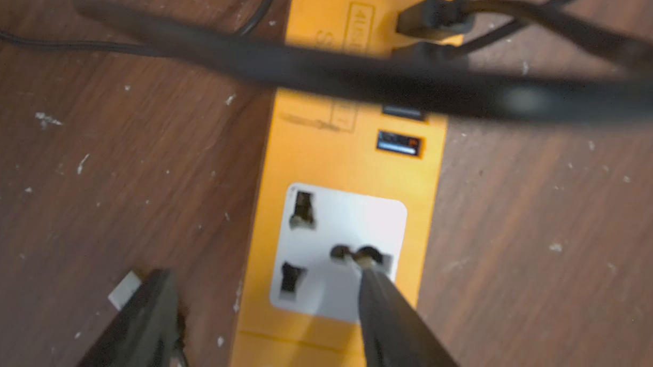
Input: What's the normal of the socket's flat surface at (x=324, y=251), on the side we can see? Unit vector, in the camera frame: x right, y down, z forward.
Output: [0.21, 0.11, -0.97]
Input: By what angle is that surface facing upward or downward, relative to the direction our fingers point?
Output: 38 deg up
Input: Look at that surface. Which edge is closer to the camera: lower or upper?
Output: upper
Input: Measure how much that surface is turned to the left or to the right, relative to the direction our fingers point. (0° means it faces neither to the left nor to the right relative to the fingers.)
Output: 4 deg right
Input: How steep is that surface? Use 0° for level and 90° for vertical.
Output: 7 deg
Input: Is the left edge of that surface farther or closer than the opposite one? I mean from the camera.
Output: closer
